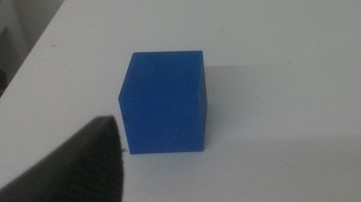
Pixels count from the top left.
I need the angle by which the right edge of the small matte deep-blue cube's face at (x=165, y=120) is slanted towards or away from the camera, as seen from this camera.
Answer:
Towards the camera by 9°
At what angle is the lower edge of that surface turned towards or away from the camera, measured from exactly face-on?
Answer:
Away from the camera by 42°
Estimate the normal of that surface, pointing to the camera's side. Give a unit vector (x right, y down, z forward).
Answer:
[-0.09, 0.63, -0.77]
